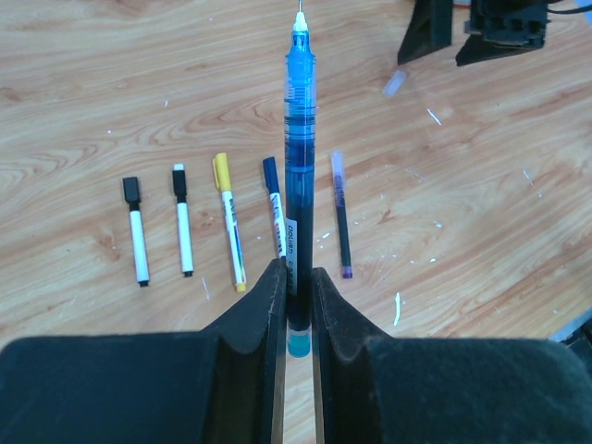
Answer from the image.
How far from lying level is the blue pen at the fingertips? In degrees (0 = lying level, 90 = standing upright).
37 degrees
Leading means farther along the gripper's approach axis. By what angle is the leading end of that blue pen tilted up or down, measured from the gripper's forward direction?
62 degrees up
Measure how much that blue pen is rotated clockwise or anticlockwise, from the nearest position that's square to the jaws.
0 degrees
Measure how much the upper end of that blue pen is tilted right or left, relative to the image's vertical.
1 degree right
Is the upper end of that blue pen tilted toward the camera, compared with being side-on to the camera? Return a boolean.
true
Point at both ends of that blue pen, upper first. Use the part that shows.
301,10 and 298,356
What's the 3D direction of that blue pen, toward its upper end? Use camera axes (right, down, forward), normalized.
(0.00, -0.93, -0.37)
